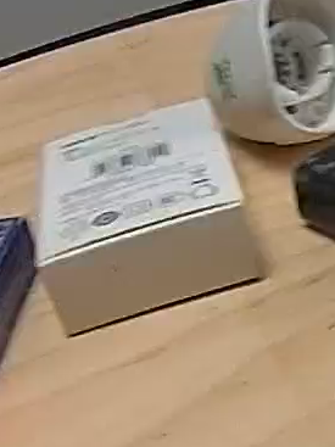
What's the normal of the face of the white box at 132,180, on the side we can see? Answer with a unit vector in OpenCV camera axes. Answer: (-0.25, -0.83, -0.49)
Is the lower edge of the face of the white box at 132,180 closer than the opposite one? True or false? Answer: True.
